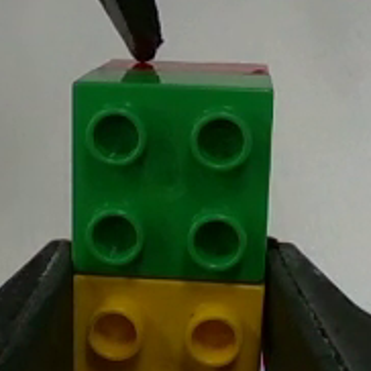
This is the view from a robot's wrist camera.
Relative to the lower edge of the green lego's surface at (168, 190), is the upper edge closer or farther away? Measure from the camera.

Closer

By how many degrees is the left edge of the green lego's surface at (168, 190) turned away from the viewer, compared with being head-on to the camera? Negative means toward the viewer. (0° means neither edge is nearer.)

6

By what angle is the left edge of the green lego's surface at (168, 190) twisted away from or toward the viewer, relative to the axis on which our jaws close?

Away by 5°

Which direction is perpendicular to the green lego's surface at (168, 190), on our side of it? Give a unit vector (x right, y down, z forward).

(-0.08, 0.19, -0.98)

